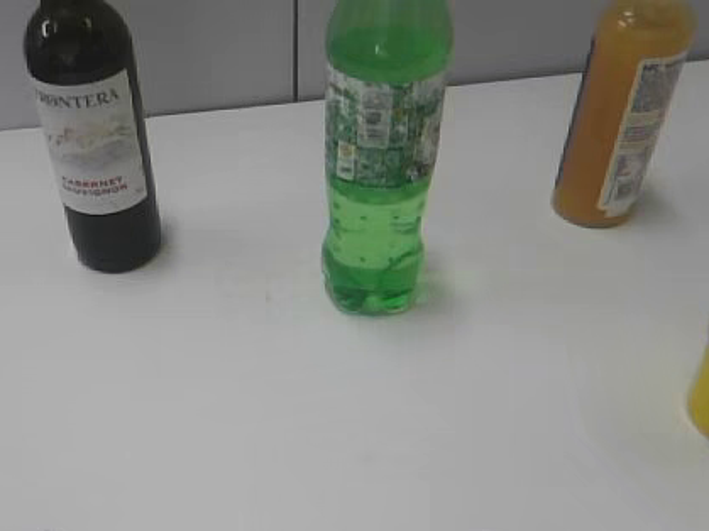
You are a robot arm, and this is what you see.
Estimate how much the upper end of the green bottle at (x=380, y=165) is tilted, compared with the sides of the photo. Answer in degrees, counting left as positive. -5
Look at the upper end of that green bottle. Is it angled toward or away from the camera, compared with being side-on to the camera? toward
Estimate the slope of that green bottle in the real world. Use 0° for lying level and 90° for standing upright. 85°
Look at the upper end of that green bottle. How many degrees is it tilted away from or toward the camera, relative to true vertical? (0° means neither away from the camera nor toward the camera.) toward by 5°
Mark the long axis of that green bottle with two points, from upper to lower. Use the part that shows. (x=396, y=0) and (x=366, y=314)
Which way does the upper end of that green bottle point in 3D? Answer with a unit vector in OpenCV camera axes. [0.04, -0.72, -0.69]
